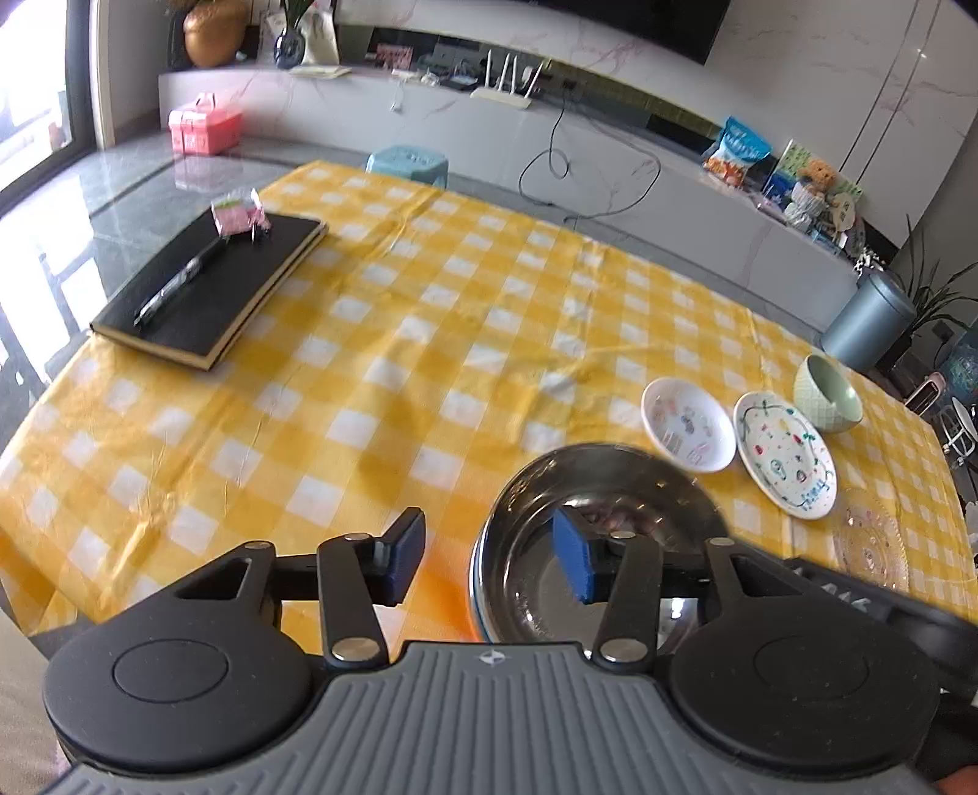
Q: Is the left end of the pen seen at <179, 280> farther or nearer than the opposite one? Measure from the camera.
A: Nearer.
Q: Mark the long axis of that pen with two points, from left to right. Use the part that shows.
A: <134, 326> and <228, 236>
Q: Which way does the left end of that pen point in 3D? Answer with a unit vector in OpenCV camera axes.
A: [-0.23, 0.72, -0.66]
